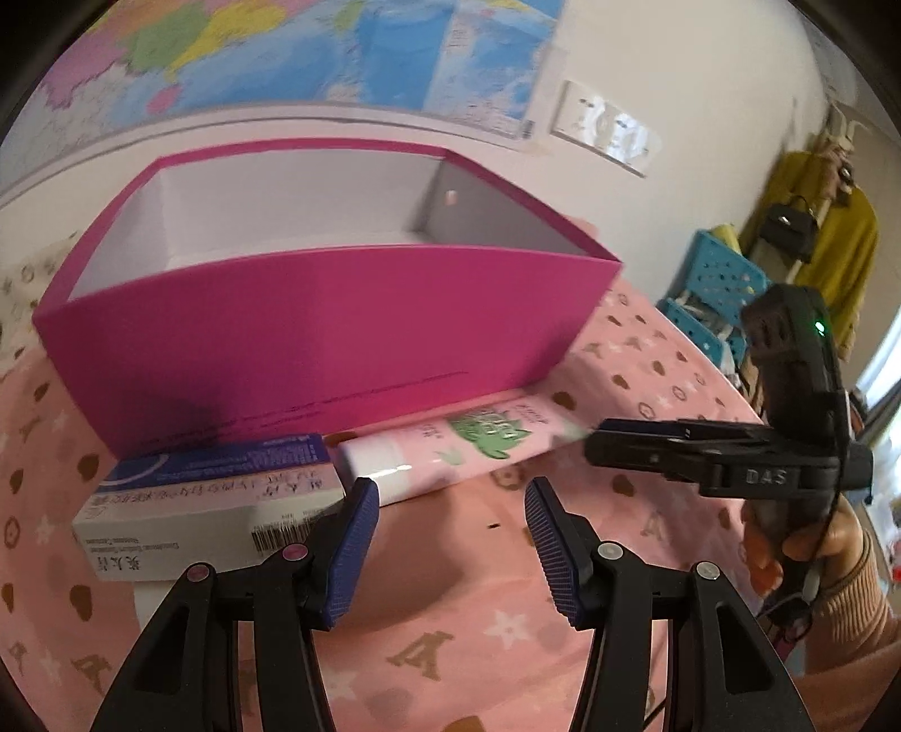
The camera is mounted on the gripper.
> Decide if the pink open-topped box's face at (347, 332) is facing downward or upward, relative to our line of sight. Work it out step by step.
Normal (right, down, forward): (0.46, 0.69, -0.56)
Result: Downward.
